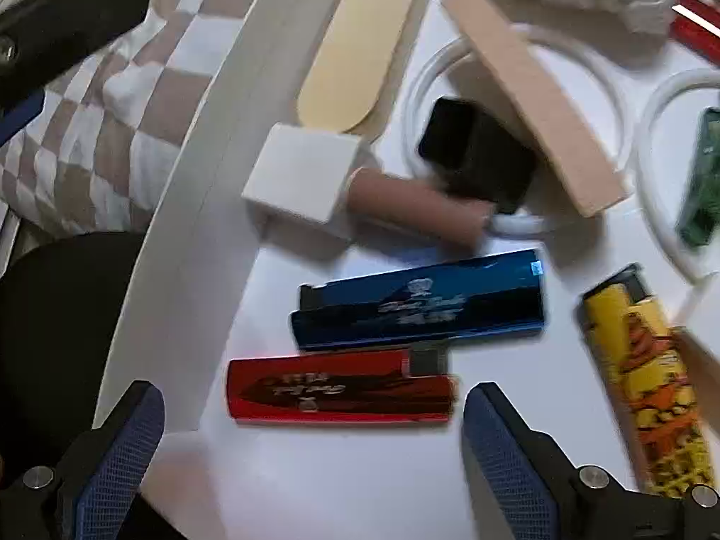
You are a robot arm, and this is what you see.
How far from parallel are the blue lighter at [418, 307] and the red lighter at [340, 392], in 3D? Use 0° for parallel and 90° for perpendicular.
3 degrees
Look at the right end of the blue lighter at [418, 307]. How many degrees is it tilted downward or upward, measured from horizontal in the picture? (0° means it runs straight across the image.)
8 degrees upward
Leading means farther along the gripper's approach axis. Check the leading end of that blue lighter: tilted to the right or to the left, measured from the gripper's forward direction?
to the left
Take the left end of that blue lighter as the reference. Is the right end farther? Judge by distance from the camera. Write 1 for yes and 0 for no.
0
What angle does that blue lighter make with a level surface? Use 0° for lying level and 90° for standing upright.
3 degrees
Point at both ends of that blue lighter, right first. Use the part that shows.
[545, 288] and [290, 323]
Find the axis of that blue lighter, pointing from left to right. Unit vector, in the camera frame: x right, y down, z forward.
x=0.92, y=-0.16, z=-0.36
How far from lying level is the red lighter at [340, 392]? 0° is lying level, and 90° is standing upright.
2 degrees
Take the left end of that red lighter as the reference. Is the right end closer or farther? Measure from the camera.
closer
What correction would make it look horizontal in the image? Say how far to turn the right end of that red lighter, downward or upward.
turn it 1 degree upward
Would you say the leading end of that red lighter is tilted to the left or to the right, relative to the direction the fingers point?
to the left
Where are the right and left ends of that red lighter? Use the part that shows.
[456, 391] and [225, 387]
